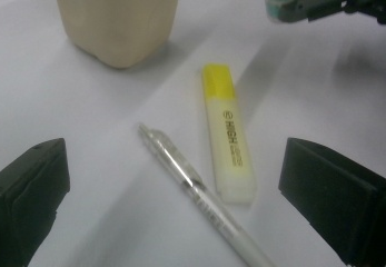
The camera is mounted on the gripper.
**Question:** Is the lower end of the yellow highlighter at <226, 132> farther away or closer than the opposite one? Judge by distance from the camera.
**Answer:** Closer

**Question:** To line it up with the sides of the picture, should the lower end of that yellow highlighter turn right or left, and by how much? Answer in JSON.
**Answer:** {"turn": "left", "degrees": 10}

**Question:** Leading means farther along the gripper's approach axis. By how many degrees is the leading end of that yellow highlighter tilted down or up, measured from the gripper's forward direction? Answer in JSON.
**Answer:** {"direction": "up", "degrees": 40}

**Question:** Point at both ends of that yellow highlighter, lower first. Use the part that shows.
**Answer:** <239, 203> and <214, 63>

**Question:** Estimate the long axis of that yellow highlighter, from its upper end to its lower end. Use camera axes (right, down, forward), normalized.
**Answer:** (0.08, 0.85, -0.53)

